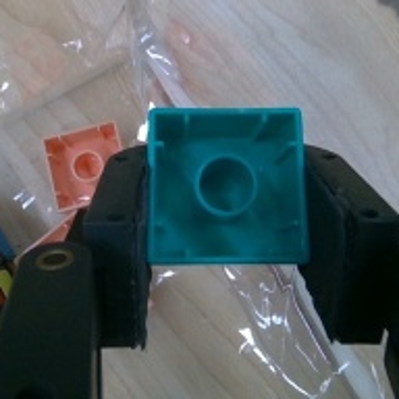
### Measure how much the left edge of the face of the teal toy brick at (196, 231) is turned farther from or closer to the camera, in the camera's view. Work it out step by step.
Normal (right, down, forward): [0.01, -0.17, -0.98]
Result: 0 degrees

